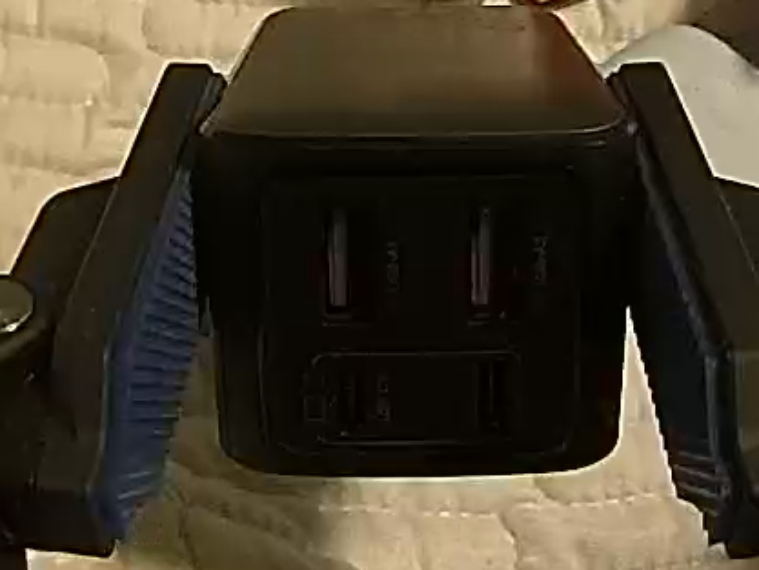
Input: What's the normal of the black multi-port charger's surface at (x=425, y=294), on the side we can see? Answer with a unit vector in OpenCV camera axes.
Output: x=-0.02, y=0.40, z=-0.92
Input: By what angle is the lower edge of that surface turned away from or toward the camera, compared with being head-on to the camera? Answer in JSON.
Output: {"direction": "away", "degrees": 24}
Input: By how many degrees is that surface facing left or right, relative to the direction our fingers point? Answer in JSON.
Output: {"direction": "left", "degrees": 1}
